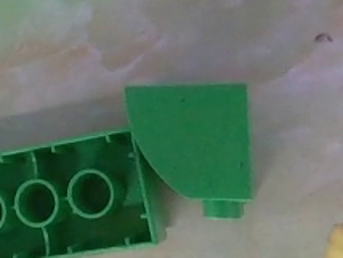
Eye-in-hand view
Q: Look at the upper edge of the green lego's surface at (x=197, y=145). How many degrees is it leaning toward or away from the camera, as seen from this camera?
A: away by 3°
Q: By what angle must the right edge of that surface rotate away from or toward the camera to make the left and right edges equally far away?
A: turn it away from the camera by 5°
